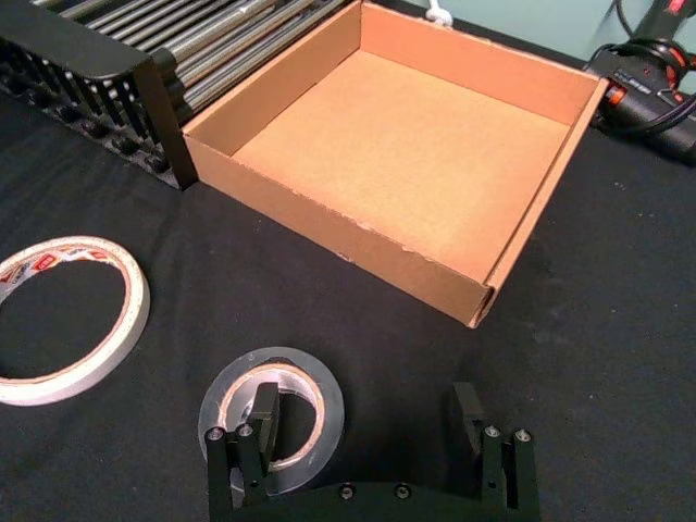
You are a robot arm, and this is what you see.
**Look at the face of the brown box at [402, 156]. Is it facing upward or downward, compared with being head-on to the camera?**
Upward.

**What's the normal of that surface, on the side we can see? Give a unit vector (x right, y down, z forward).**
x=0.00, y=-0.57, z=-0.82

